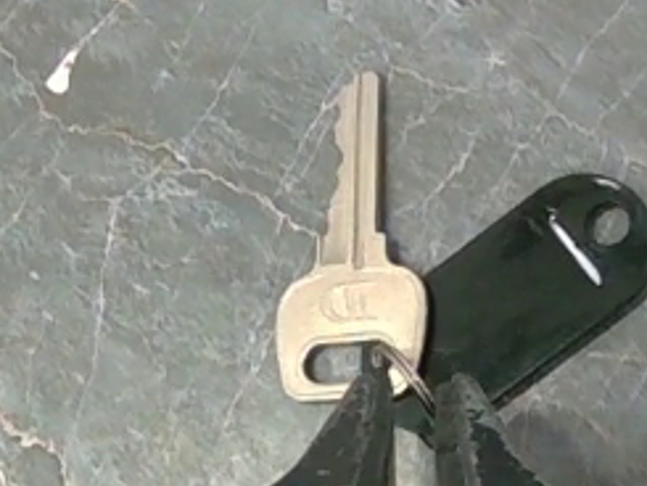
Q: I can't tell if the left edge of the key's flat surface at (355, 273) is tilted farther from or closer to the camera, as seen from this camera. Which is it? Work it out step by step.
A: Normal (right, down, forward): [-0.38, -0.32, -0.87]
Result: Farther
